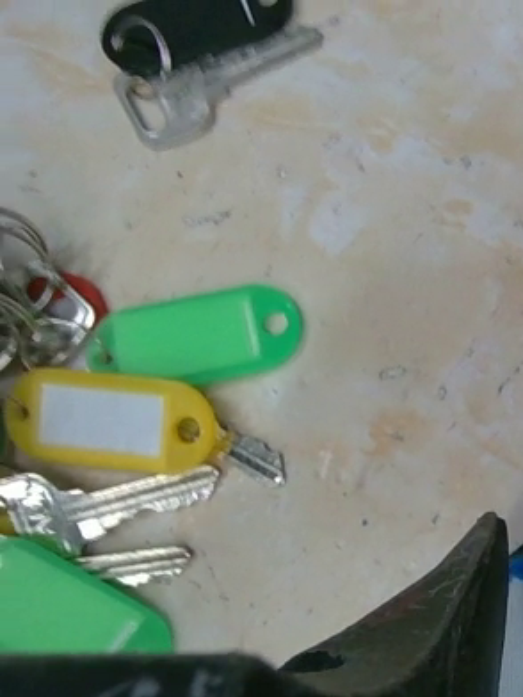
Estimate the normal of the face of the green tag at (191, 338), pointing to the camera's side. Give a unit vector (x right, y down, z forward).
(-0.29, -0.22, -0.93)
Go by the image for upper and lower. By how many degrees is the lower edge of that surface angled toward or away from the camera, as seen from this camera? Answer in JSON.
{"direction": "toward", "degrees": 14}
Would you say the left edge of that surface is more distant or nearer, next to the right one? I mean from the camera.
More distant.
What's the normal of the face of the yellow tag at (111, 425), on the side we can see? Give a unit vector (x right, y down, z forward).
(-0.37, -0.16, -0.91)
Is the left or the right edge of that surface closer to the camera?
Right.
